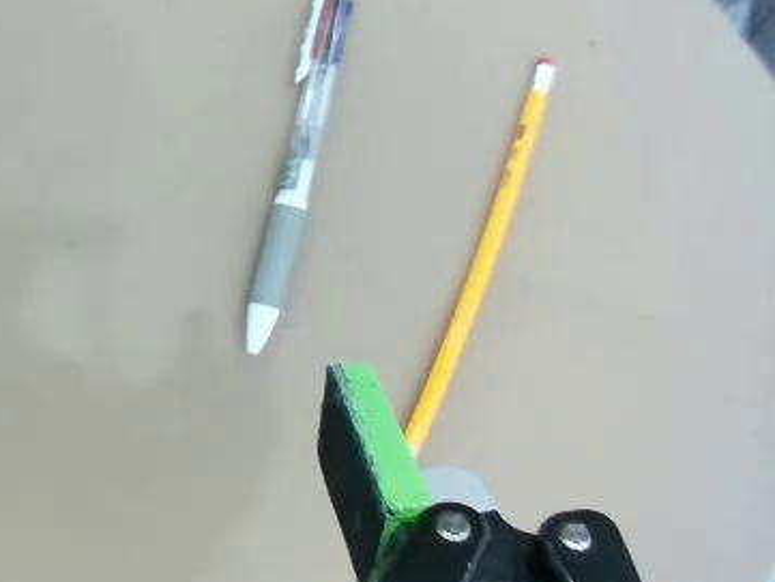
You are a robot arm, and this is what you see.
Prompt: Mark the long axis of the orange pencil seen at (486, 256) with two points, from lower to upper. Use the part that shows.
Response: (407, 449) and (548, 57)

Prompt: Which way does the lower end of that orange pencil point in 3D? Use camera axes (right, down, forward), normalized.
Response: [-0.38, 0.90, -0.22]

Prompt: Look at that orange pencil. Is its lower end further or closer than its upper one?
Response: Closer.

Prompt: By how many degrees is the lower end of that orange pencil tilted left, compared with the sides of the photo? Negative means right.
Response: 20

